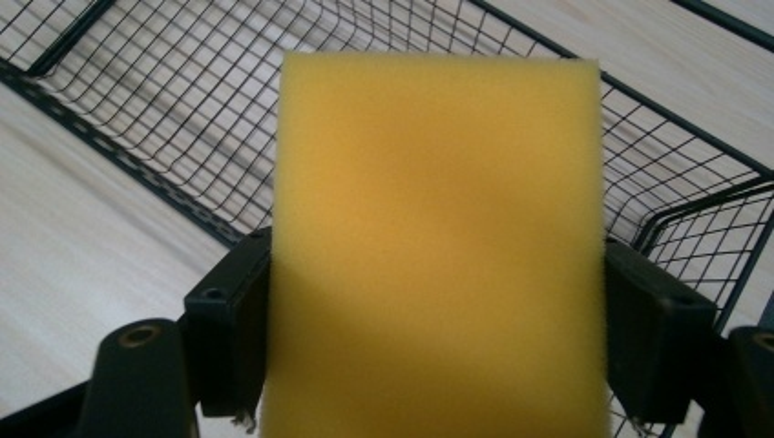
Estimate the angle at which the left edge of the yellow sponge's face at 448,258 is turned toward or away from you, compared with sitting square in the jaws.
1° toward
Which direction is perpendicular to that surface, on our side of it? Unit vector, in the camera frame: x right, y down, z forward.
x=0.02, y=-0.05, z=-1.00
